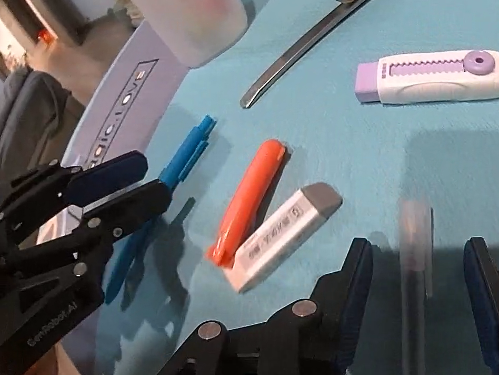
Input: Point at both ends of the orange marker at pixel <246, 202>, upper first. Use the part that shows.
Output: <278, 140> and <218, 265>
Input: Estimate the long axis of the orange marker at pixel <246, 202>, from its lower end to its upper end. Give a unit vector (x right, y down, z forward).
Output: [0.46, -0.86, 0.22]
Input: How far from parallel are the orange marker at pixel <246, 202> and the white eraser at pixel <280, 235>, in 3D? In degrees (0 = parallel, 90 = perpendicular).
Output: 29°.
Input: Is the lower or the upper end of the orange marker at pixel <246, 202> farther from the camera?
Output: Upper.
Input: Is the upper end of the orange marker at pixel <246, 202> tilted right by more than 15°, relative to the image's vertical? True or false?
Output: True.
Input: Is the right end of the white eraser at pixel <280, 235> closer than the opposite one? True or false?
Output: True.
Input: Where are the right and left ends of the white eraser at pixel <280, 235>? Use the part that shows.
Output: <331, 186> and <230, 284>
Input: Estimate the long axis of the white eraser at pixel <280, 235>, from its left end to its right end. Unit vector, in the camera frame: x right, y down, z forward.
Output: [0.72, -0.67, -0.17]
